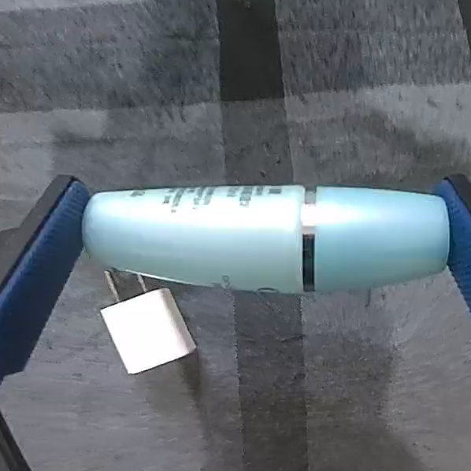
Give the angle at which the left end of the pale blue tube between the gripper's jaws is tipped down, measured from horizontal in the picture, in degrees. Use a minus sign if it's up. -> -1
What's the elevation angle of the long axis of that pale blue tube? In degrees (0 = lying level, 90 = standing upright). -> 5°
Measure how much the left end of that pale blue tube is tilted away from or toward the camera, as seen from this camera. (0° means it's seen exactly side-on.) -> 7° away
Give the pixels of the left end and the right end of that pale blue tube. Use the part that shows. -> x=83, y=226 and x=448, y=234
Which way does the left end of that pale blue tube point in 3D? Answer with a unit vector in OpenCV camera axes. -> x=-0.99, y=-0.04, z=0.16
